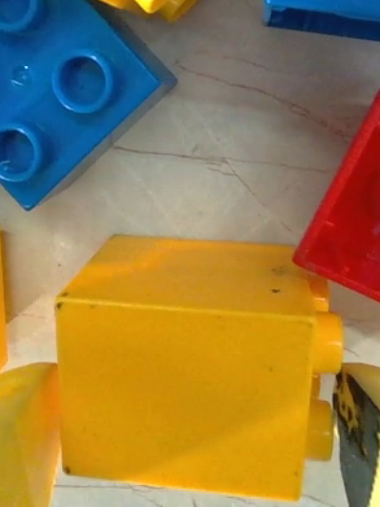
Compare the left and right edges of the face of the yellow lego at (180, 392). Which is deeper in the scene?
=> left
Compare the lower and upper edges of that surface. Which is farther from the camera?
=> lower
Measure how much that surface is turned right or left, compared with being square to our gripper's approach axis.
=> left by 7 deg
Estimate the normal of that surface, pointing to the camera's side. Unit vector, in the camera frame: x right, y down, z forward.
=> (-0.13, 0.32, -0.94)
